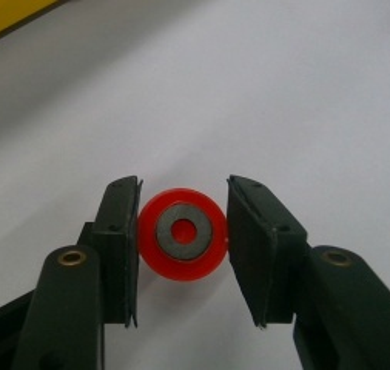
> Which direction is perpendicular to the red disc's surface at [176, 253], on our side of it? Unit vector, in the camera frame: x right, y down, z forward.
(-0.11, -0.17, -0.98)
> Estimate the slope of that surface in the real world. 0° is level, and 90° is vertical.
24°
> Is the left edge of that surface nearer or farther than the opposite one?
farther
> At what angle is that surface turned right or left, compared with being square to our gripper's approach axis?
16° left
